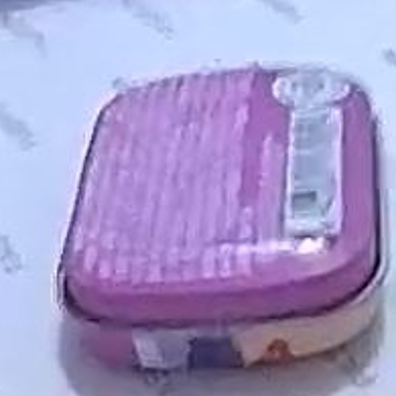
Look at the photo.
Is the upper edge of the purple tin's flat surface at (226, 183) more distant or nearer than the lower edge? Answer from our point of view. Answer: more distant
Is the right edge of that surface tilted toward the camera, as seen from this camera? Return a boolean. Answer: true
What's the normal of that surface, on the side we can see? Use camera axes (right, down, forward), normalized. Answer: x=-0.14, y=-0.77, z=-0.62
